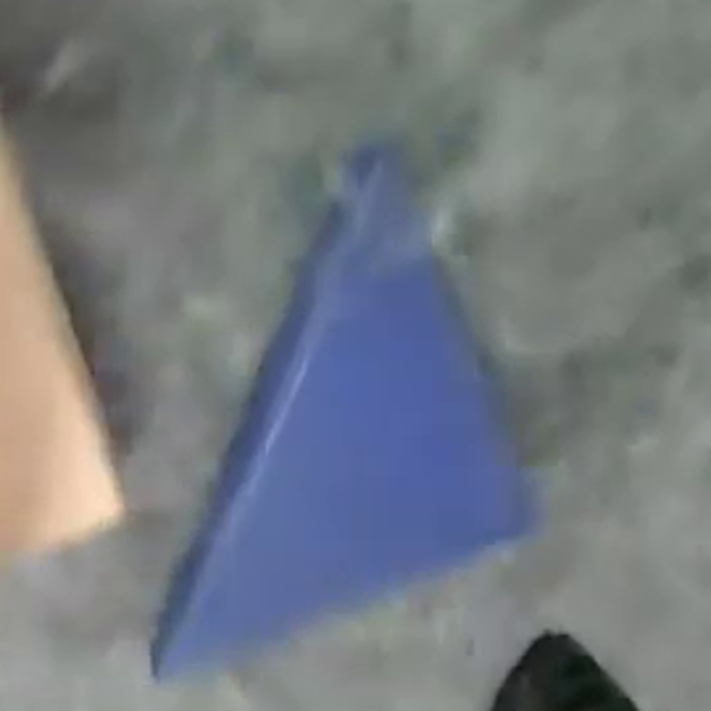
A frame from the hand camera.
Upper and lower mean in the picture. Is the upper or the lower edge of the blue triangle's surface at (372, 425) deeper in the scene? Lower
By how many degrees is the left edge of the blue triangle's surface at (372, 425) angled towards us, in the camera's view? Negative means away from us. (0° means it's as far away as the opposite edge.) 18
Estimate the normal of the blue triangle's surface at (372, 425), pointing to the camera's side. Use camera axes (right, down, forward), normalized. (0.26, 0.46, -0.85)
